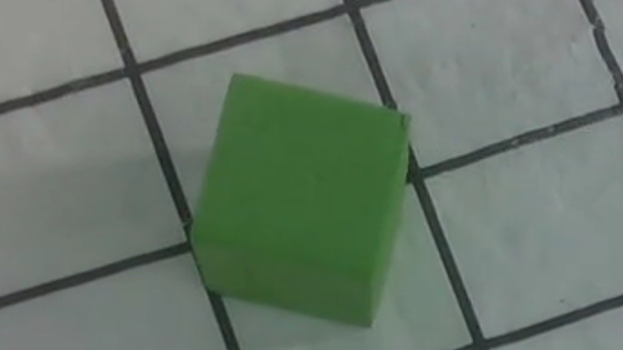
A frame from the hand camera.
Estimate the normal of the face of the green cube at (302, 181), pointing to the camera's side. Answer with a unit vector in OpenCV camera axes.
(-0.03, -0.32, -0.95)
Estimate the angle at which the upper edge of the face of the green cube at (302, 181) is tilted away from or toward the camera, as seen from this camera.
away by 18°
